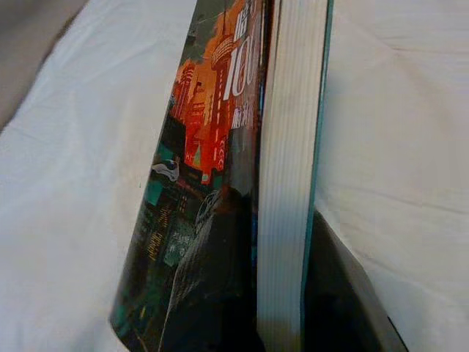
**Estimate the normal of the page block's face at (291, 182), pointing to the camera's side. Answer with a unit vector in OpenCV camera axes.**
(0.13, -0.03, -0.99)

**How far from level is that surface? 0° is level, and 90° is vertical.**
32 degrees.

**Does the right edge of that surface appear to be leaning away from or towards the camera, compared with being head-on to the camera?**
Away from the camera.

